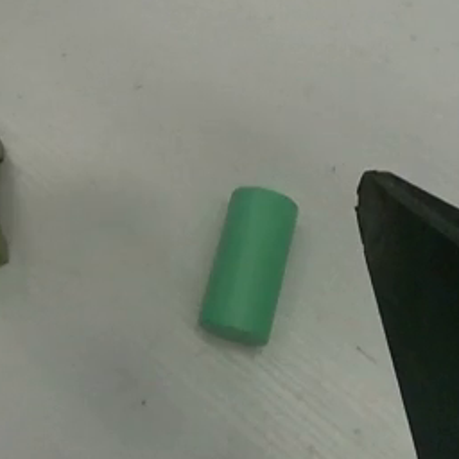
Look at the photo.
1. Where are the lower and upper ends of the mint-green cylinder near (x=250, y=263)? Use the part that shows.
(x=231, y=340) and (x=268, y=189)
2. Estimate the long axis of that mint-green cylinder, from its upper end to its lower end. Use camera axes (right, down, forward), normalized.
x=-0.25, y=0.94, z=-0.21
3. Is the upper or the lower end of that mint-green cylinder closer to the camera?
Lower.
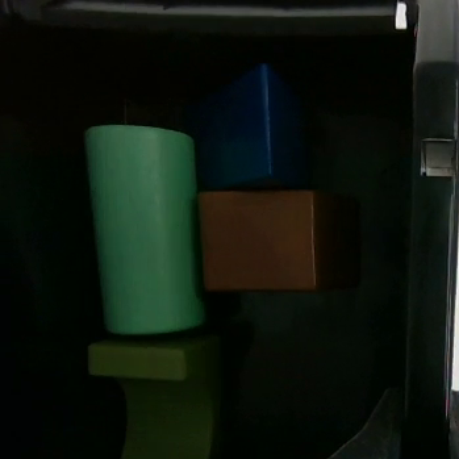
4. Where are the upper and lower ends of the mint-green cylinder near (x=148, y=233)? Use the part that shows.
(x=140, y=126) and (x=156, y=333)
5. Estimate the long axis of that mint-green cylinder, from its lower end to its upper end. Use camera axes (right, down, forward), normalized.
x=-0.02, y=-1.00, z=0.00
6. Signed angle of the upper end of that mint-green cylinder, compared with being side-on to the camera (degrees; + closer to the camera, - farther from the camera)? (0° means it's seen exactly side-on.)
0
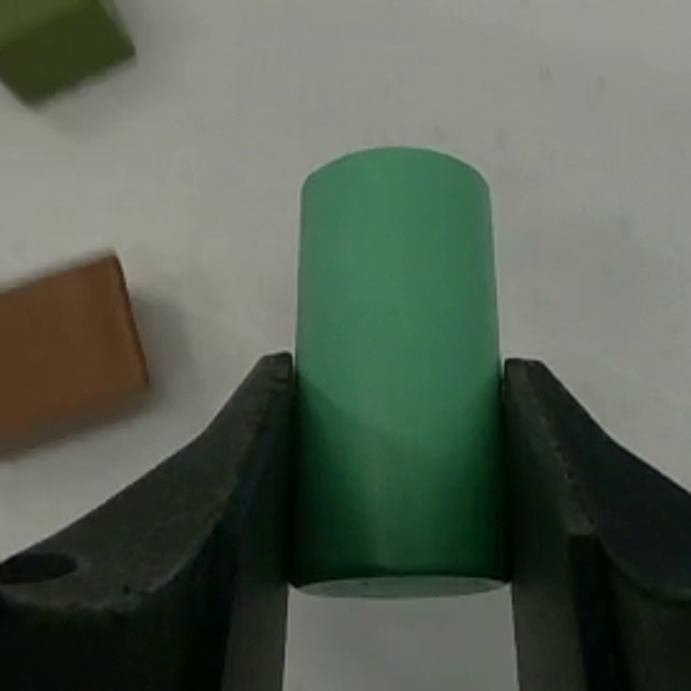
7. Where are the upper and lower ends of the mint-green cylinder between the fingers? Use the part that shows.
(x=389, y=147) and (x=403, y=597)
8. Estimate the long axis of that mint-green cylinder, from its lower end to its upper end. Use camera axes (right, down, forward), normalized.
x=-0.01, y=-0.95, z=0.30
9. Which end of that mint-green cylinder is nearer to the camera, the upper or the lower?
Lower.
